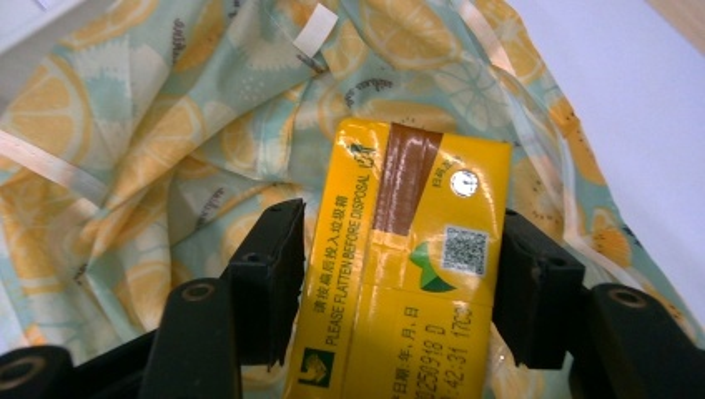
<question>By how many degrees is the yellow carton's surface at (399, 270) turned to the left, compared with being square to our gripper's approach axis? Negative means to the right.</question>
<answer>0</answer>
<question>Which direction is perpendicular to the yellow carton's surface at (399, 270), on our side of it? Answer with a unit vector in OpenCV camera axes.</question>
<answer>[0.02, -0.17, -0.98]</answer>
